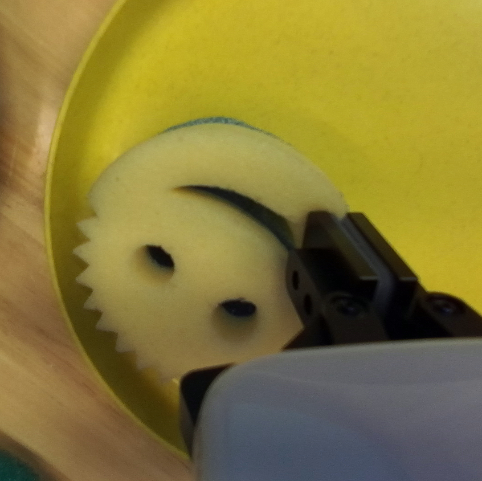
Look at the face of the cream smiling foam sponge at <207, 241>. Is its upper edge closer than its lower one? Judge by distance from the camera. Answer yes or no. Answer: yes
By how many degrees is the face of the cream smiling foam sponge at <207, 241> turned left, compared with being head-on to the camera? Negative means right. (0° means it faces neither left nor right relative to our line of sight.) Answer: 5
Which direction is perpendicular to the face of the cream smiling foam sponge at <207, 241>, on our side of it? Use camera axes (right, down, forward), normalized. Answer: [-0.01, 0.42, -0.91]
